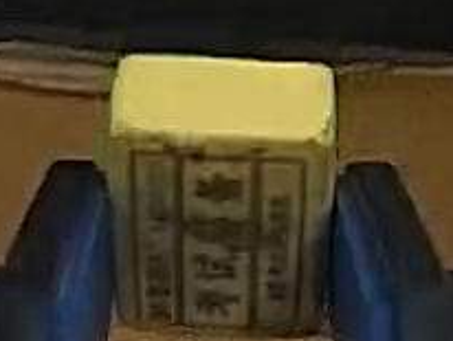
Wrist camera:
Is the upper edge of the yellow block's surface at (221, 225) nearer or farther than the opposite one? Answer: nearer
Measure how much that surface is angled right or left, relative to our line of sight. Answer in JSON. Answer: {"direction": "left", "degrees": 5}
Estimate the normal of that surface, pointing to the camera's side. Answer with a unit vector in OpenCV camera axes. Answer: (-0.08, 0.50, -0.86)
